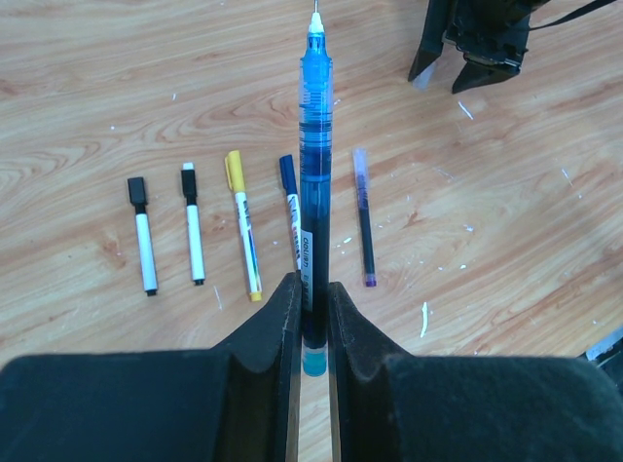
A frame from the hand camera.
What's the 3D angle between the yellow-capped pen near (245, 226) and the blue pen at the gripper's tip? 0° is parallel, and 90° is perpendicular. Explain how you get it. Ends: upper (231, 151); lower (259, 300)
Axis, lower to upper (right, down, forward): [-0.21, -0.95, 0.23]
Other ends: upper (317, 11); lower (314, 375)
Other axis, lower to upper: [0.01, -0.94, -0.35]
Result: 36 degrees
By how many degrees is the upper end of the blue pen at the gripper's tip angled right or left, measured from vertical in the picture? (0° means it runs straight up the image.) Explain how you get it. Ends: upper (317, 11); lower (314, 375)
Result: 1 degree right
